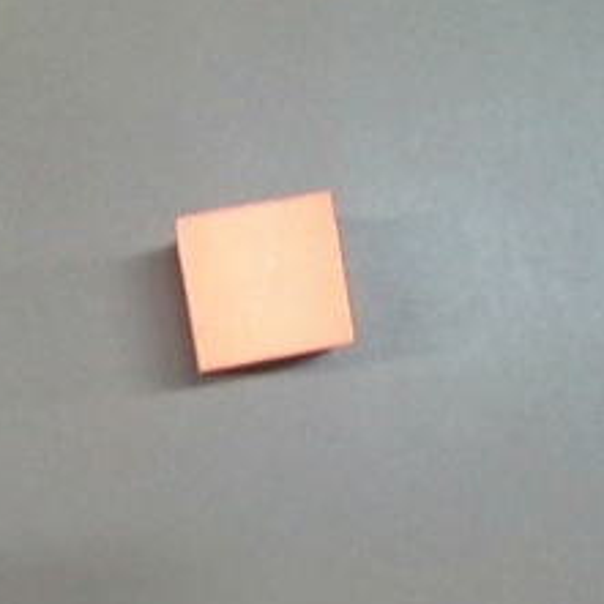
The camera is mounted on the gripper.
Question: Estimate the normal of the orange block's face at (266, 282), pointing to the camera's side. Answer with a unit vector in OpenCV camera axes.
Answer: x=0.08, y=-0.10, z=-0.99

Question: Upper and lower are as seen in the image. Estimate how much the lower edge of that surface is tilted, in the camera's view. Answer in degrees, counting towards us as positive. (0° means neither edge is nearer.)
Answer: 7

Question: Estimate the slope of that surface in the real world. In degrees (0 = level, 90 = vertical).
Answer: 1°.

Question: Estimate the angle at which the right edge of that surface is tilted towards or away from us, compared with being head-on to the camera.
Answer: 3° away.

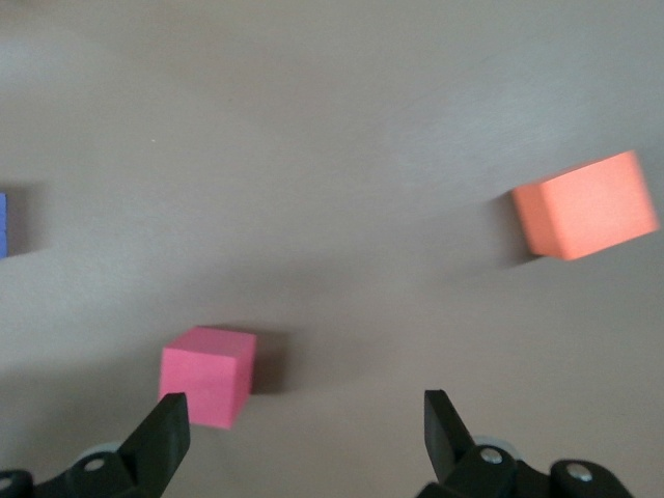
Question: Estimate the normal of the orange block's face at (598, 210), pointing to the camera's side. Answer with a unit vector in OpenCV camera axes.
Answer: x=-0.10, y=0.07, z=-0.99

